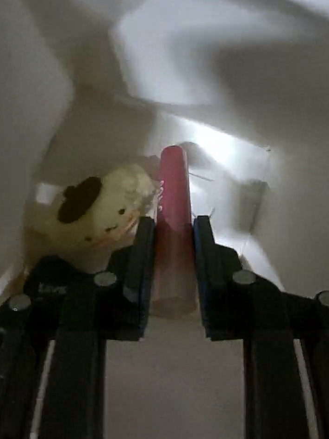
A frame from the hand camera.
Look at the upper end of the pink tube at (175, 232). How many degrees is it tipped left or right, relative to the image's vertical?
right by 1°
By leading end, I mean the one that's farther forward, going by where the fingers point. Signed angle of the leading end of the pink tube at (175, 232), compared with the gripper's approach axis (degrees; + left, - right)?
-1
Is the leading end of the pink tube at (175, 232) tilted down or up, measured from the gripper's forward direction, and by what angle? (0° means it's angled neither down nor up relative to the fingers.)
up by 21°
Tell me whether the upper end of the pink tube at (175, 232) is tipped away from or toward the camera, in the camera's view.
away from the camera
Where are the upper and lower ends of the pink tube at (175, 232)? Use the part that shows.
(176, 145) and (174, 318)
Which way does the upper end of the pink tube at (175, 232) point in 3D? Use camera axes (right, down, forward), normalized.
[0.04, -0.76, 0.65]
